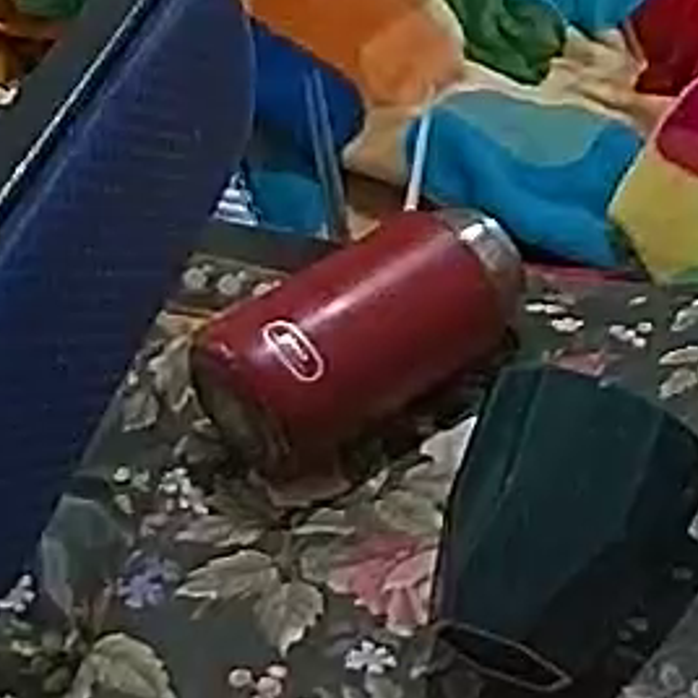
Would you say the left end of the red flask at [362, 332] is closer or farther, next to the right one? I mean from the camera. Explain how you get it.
Ends: left [213, 421]; right [511, 239]
Axis, right to left (right, down, forward): [-0.75, 0.49, -0.44]
Result: Closer
